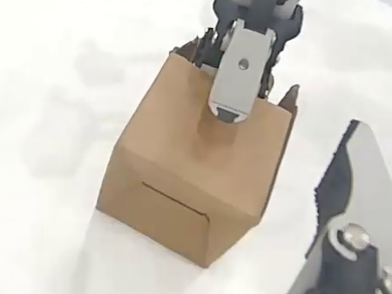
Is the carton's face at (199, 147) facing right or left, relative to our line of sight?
Right
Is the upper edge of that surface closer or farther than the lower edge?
Farther
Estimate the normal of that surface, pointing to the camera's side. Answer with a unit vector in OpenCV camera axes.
x=0.28, y=-0.53, z=-0.80
